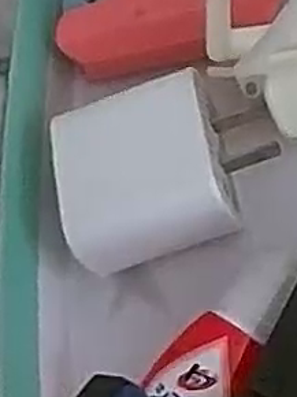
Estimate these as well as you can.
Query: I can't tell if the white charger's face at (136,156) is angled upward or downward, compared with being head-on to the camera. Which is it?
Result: upward
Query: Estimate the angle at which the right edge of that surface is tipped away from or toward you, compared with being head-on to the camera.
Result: 23° toward me
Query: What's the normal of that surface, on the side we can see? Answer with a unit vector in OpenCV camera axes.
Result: (-0.35, -0.34, -0.87)
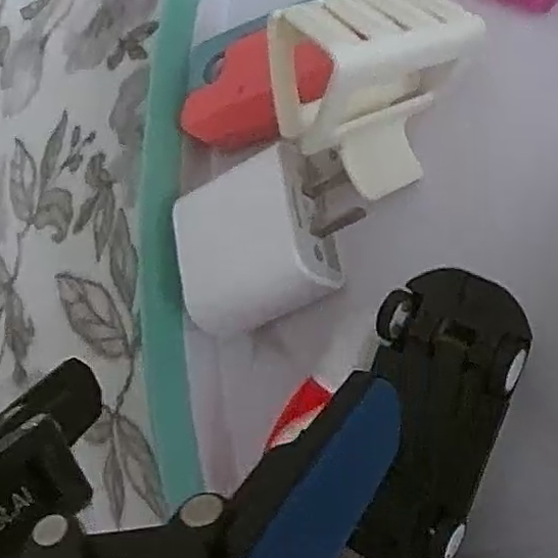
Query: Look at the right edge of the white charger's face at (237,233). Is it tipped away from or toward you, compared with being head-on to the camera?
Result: toward me
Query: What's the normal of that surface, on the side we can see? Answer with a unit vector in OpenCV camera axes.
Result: (-0.55, -0.15, -0.82)
